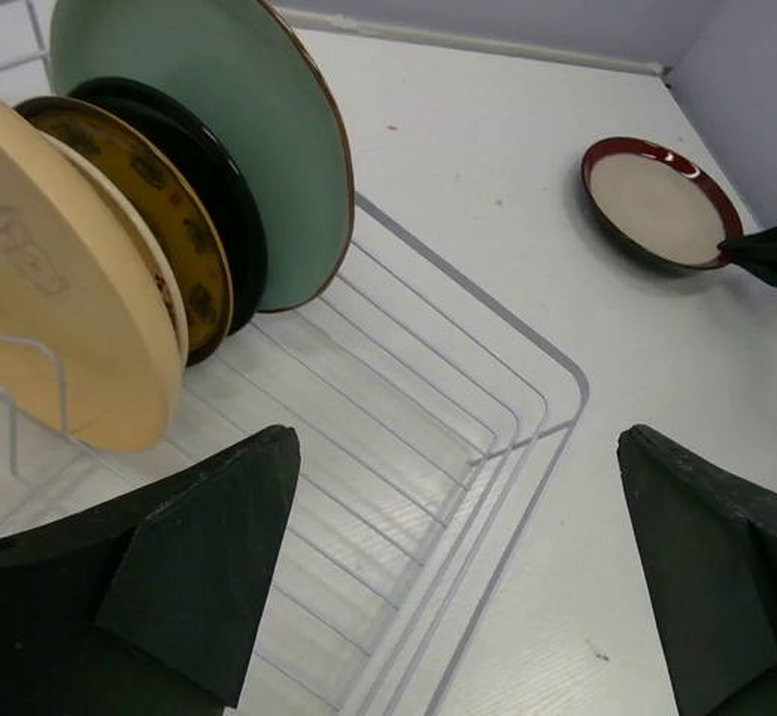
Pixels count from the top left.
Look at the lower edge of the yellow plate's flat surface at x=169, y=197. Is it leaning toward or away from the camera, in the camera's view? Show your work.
Normal (right, down, forward): x=-0.22, y=0.40, z=-0.89
Result: Away.

